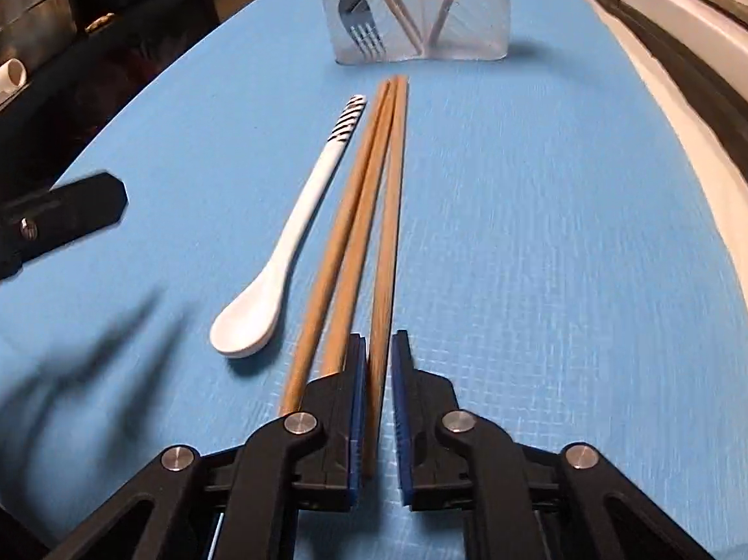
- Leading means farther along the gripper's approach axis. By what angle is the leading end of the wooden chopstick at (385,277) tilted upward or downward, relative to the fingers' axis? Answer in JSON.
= {"direction": "up", "degrees": 34}
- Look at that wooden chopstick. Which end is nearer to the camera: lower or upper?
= Lower
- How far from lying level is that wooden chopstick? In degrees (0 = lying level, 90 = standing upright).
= 1 degree
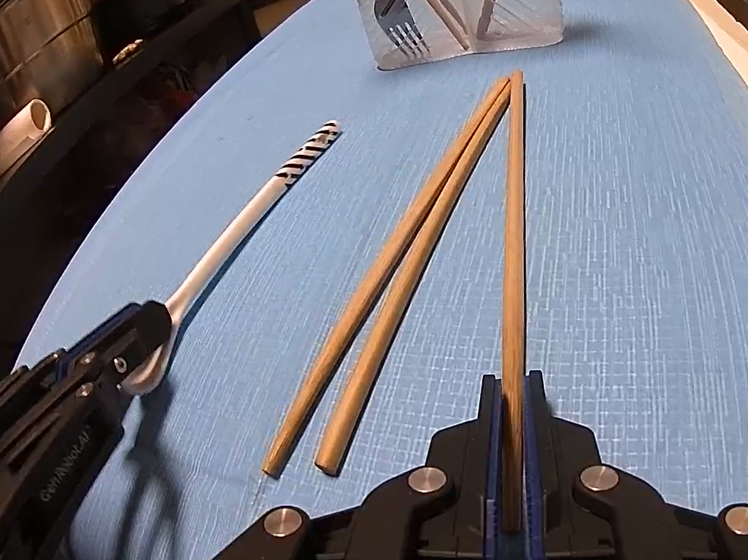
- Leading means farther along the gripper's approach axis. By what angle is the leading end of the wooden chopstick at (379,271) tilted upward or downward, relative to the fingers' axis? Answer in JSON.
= {"direction": "up", "degrees": 36}
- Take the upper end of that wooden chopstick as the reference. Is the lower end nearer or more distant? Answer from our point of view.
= Nearer
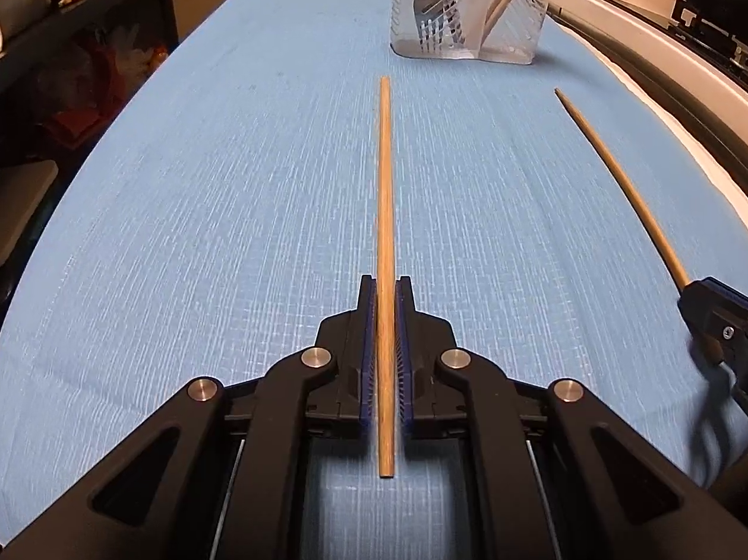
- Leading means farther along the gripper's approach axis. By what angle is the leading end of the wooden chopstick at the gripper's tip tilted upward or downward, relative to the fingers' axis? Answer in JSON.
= {"direction": "up", "degrees": 28}
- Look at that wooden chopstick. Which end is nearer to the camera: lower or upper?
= Lower
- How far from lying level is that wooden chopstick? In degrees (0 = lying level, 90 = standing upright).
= 0 degrees
